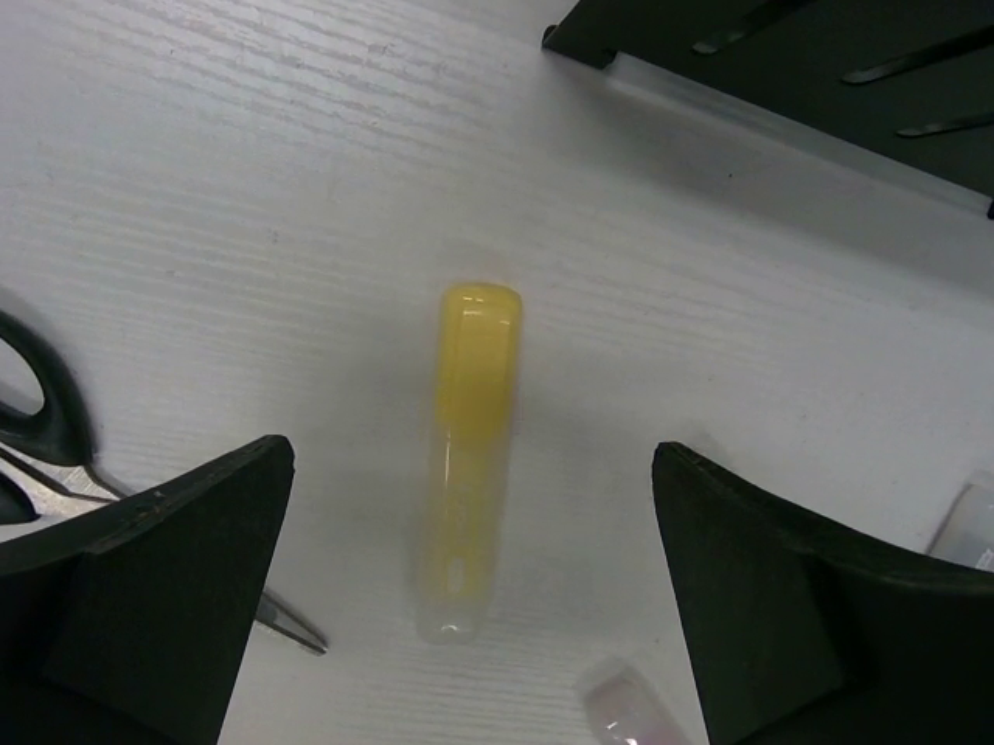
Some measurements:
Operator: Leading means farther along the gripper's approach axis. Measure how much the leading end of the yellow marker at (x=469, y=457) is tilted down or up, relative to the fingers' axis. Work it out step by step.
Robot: Ends: upper (x=487, y=282); lower (x=449, y=643)
Axis, lower to upper (right, down, forward): x=0.11, y=-0.95, z=-0.28
Fingers: x=0.00, y=-0.76, z=0.65
Result: Up by 57°
